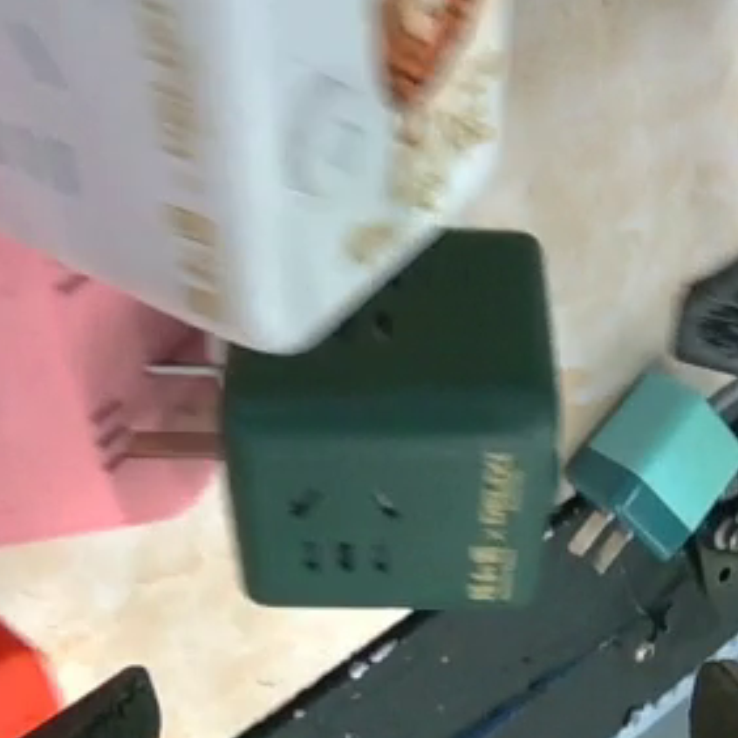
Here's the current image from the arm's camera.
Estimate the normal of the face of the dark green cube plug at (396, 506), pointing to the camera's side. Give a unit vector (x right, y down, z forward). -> [-0.04, 0.58, -0.81]
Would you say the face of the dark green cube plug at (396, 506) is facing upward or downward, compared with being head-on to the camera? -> down
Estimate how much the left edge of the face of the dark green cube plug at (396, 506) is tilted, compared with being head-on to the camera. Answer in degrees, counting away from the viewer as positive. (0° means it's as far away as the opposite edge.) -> 1
